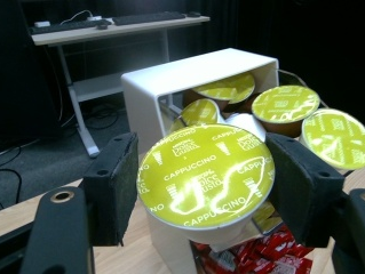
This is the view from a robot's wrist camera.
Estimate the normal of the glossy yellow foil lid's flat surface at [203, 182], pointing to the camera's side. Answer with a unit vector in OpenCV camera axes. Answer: (-0.20, -0.70, -0.69)
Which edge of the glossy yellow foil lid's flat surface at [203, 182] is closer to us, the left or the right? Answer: The right edge
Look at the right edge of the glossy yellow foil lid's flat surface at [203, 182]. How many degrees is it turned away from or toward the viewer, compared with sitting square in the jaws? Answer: 13 degrees toward the viewer
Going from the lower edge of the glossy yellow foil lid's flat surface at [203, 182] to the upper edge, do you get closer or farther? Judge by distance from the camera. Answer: Farther
